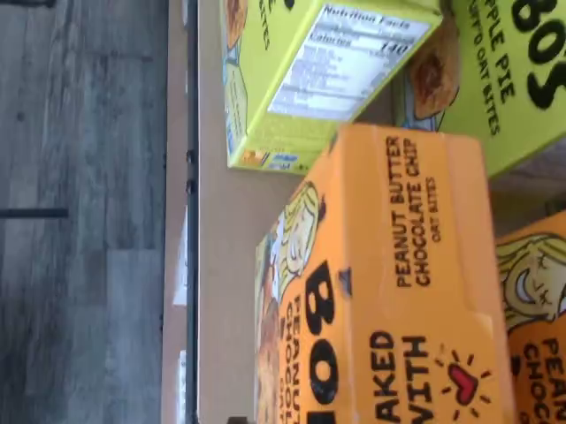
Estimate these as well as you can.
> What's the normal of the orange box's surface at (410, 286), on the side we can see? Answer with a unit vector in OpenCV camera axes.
[0.19, -0.32, -0.93]
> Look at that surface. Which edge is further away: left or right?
Right.
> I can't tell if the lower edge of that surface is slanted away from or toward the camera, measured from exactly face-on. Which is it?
Toward.
